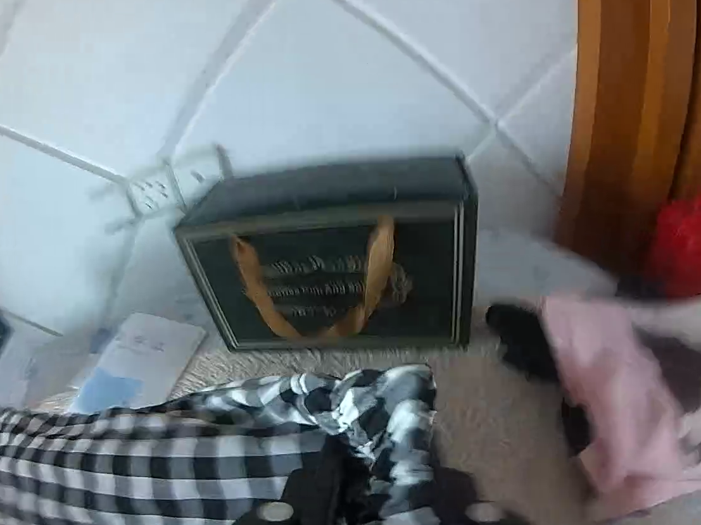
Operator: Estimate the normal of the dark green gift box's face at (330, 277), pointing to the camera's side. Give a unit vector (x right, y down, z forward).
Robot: [-0.09, 0.58, -0.81]
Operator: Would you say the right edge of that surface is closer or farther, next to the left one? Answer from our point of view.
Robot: closer
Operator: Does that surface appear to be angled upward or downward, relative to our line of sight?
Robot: downward
